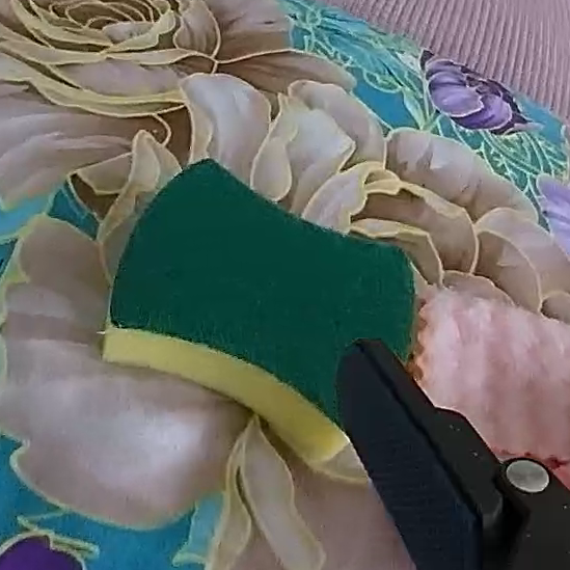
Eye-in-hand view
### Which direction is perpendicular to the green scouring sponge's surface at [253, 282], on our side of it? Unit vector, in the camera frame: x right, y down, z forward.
[0.31, -0.48, -0.82]

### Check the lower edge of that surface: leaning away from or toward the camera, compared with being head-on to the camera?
toward the camera

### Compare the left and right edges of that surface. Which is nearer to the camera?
the left edge

